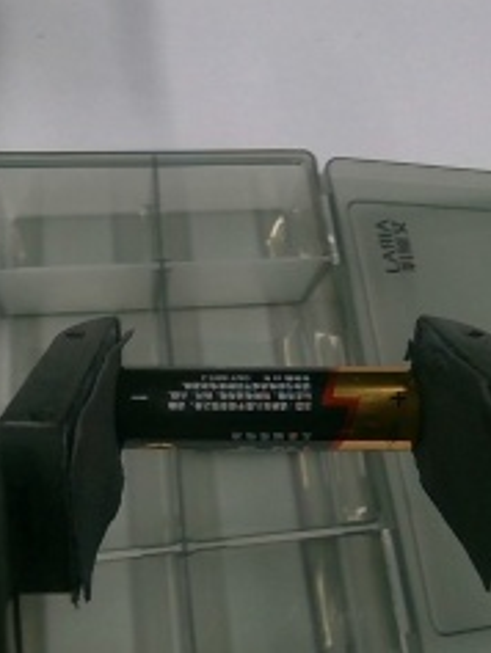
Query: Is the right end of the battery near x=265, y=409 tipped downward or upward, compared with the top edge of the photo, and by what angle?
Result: 0°.
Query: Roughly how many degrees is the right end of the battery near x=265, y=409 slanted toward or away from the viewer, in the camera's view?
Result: 3° away.
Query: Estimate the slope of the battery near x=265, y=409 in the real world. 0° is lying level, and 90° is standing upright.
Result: 8°.
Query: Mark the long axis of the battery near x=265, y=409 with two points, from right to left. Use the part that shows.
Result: x=418, y=408 and x=117, y=410
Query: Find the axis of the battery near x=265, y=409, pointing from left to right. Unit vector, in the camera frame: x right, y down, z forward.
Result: (1.00, -0.01, 0.03)
